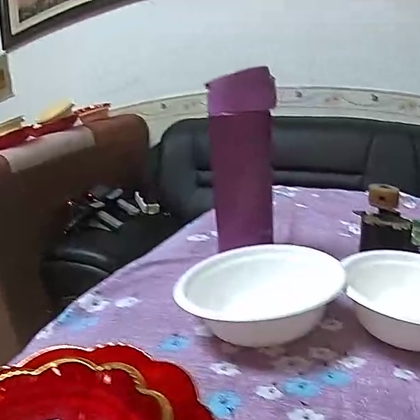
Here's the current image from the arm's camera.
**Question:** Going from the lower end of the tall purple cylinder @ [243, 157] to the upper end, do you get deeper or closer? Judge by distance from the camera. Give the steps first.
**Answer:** Ends: upper [242, 67]; lower [245, 249]
Axis, lower to upper (right, down, forward): x=-0.07, y=-0.96, z=-0.29
Result: closer

